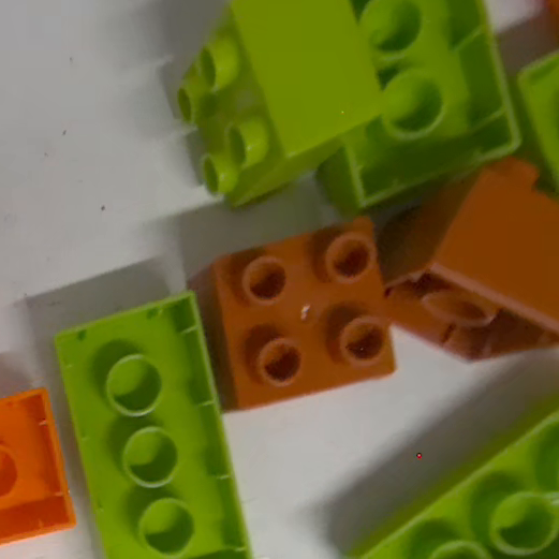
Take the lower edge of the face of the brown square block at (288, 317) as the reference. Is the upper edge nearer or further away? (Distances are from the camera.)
Further away.
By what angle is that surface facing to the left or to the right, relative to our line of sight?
Right by 20°.
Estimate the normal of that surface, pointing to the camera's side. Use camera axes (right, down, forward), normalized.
(0.33, -0.20, -0.92)
